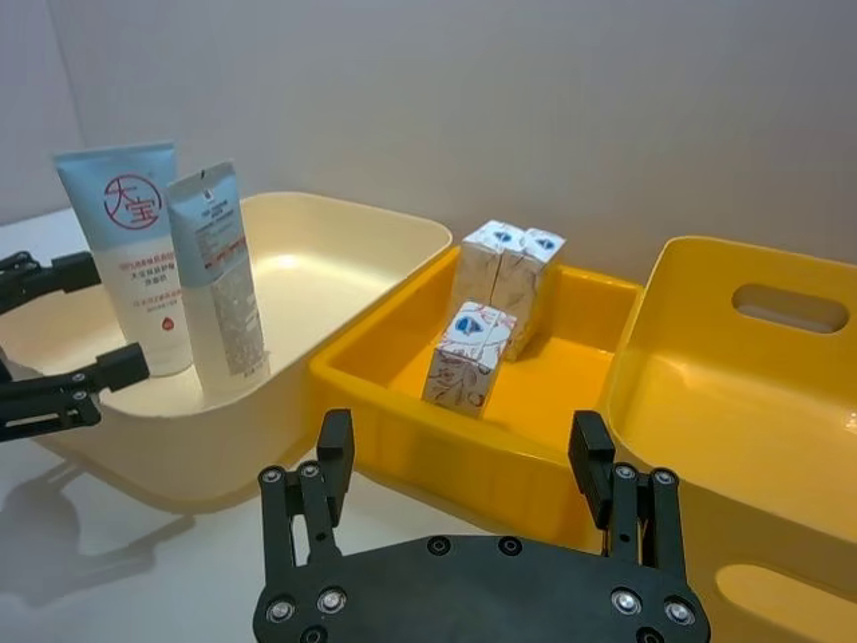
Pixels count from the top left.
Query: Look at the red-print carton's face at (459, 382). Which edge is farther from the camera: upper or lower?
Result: The lower edge
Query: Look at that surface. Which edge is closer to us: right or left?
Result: The right edge
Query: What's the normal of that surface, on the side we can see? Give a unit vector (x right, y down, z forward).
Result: x=-0.32, y=0.47, z=-0.82
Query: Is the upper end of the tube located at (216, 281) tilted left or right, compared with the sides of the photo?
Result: Left
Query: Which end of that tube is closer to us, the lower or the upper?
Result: The upper end
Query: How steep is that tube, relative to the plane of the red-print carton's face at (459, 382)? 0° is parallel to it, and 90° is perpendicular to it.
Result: 6°
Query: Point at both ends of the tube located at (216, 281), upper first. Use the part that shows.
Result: (197, 163) and (234, 393)
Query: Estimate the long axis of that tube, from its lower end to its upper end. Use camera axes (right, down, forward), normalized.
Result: x=0.01, y=-0.92, z=-0.40
